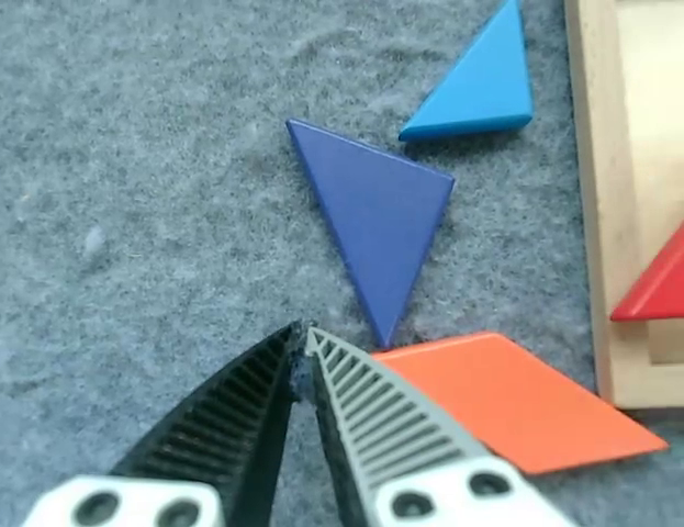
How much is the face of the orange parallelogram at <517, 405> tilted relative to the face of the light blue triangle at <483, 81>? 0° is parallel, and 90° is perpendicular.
1 degree.

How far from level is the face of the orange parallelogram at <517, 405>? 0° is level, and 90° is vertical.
1 degree.

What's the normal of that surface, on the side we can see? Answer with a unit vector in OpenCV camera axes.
(-0.07, -0.09, -0.99)

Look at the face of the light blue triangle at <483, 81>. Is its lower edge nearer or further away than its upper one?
Nearer.

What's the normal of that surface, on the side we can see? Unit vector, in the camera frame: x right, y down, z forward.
(-0.05, -0.08, -1.00)

